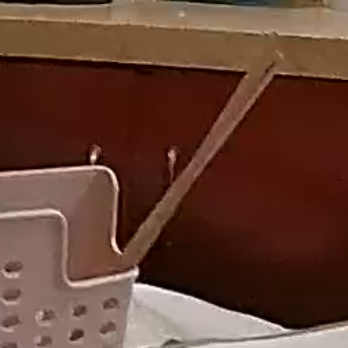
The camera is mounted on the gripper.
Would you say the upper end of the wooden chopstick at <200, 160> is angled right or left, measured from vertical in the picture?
right

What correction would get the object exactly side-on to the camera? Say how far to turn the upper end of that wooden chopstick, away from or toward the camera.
turn it 6° away from the camera

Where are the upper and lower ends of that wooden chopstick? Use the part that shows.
<275, 51> and <121, 267>

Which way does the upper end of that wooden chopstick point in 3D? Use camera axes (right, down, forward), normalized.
x=0.59, y=-0.80, z=-0.13

